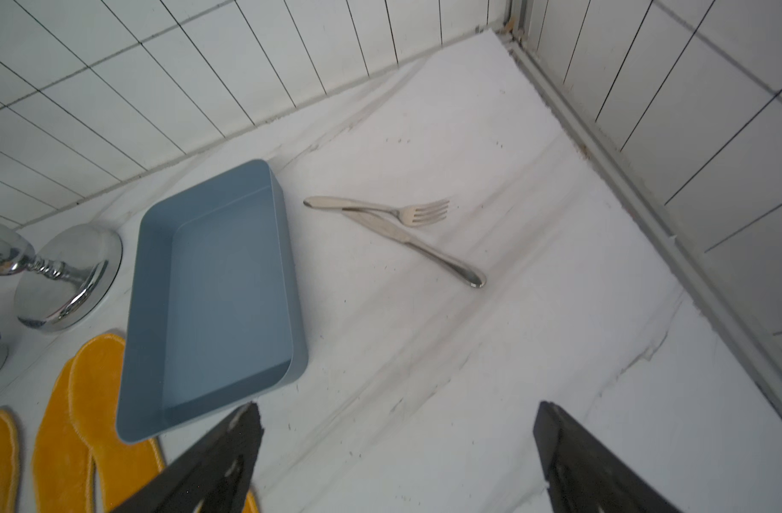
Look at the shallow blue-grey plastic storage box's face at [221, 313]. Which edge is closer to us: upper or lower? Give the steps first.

Normal (right, down, forward): [-0.24, -0.43, -0.87]
Result: the lower edge

